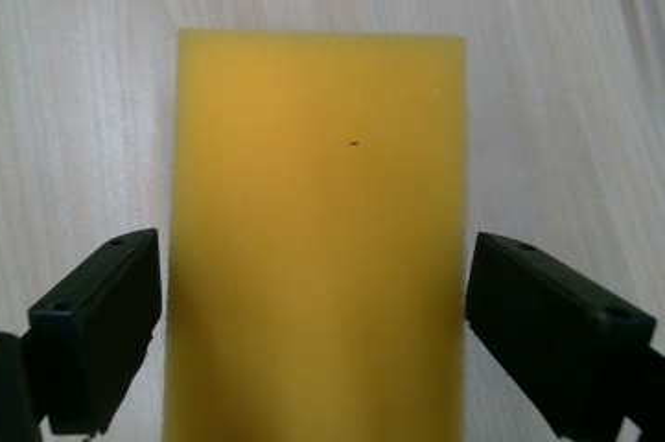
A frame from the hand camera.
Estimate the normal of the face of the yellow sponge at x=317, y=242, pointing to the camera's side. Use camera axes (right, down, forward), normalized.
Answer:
(0.14, -0.04, -0.99)
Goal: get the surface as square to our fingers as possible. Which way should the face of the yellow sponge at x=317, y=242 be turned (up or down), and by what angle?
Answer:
Turn it down by 19 deg.
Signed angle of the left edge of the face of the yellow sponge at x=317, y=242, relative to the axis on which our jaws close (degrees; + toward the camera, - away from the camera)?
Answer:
-1
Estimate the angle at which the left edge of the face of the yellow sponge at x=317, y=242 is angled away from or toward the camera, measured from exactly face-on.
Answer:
Toward by 6 deg.
